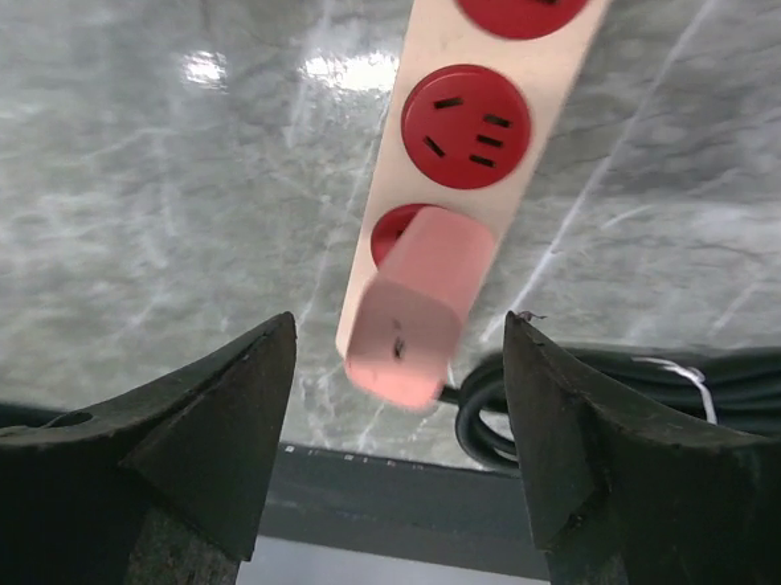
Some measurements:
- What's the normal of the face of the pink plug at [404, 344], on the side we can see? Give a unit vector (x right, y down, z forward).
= [-0.24, 0.47, -0.85]
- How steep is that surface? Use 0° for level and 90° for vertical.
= 11°
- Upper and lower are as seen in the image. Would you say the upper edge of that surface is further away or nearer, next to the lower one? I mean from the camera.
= Nearer
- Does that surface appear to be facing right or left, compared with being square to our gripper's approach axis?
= Left
